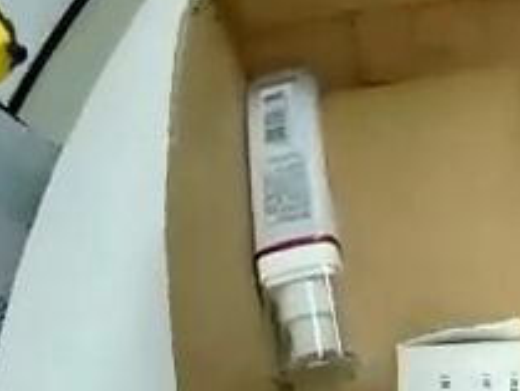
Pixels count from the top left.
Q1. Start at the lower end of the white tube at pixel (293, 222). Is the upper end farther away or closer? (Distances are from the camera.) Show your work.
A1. Ends: upper (279, 74); lower (316, 370)
Axis, lower to upper (right, down, forward): (-0.09, -0.87, 0.49)
Result: farther away

